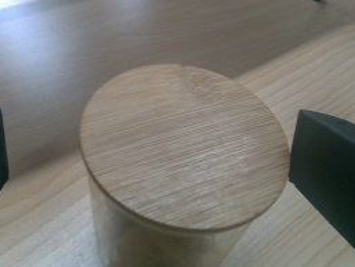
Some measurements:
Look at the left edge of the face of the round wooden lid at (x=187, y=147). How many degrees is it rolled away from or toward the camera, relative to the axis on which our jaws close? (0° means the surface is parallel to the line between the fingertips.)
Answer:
1 degree toward
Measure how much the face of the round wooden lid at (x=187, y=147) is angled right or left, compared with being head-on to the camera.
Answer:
13 degrees right
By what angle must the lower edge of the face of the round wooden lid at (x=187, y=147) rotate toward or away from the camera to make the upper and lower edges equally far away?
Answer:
Turn it 37 degrees away from the camera
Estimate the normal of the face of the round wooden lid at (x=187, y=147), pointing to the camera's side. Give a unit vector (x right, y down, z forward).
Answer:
x=0.15, y=-0.63, z=-0.76
